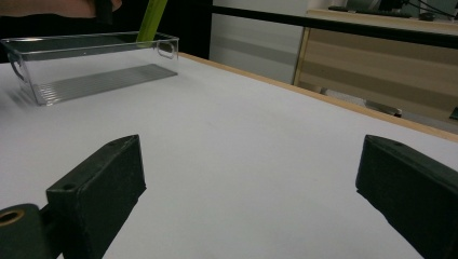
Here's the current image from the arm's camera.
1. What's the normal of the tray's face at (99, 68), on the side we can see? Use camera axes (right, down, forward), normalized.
[0.78, 0.40, -0.48]
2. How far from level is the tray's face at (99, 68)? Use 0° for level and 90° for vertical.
87 deg
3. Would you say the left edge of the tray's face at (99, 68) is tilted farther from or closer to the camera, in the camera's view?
Closer
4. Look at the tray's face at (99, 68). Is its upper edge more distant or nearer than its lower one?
Nearer
